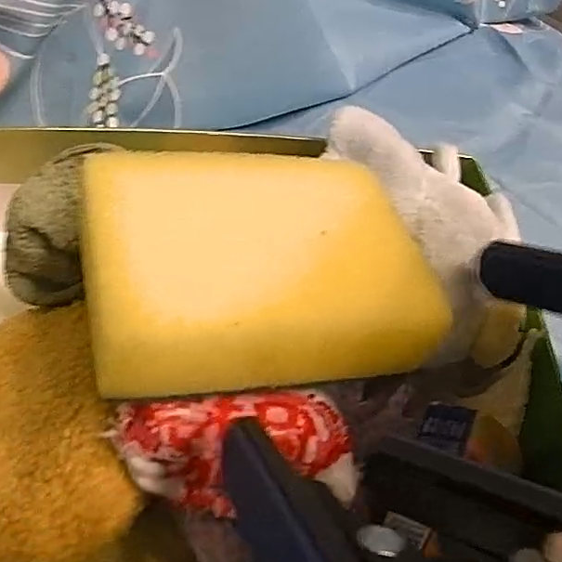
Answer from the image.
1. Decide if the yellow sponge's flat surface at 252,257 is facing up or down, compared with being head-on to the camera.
up
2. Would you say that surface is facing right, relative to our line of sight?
yep
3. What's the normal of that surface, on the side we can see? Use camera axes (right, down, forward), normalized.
(0.34, -0.56, -0.75)
